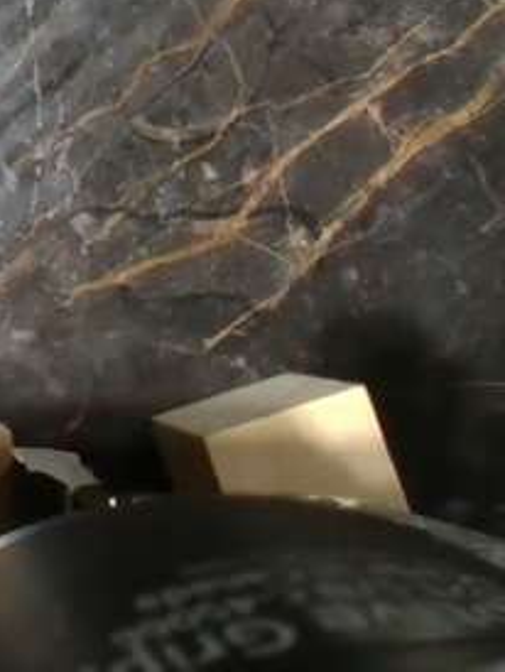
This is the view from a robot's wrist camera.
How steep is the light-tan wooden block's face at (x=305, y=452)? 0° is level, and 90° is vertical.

3 deg.

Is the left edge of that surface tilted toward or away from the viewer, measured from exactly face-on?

Toward the viewer.

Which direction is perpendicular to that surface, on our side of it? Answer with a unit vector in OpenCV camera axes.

[0.38, 0.00, -0.93]

